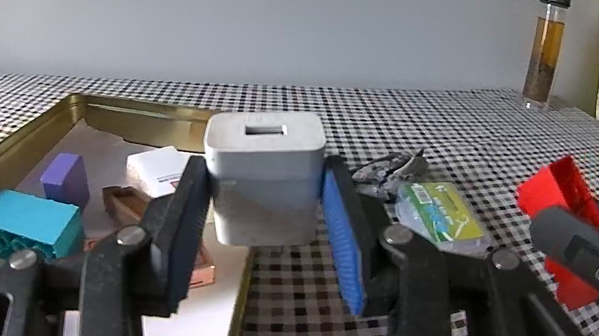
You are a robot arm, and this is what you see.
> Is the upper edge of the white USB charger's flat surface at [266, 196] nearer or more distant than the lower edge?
nearer
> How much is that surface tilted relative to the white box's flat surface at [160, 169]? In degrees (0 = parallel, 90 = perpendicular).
80 degrees
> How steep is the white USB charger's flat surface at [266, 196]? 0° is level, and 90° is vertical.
80 degrees
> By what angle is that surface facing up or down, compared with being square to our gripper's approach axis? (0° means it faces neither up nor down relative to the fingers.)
down by 13 degrees
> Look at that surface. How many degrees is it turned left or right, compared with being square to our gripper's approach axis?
0 degrees
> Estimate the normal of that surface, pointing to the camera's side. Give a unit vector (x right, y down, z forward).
x=0.09, y=0.68, z=-0.73
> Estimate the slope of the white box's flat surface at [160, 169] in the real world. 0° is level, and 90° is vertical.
1 degree
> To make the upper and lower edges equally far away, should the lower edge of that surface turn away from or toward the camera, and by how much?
turn it away from the camera by 57 degrees
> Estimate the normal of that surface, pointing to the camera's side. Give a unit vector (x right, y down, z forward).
x=0.09, y=-0.84, z=-0.53
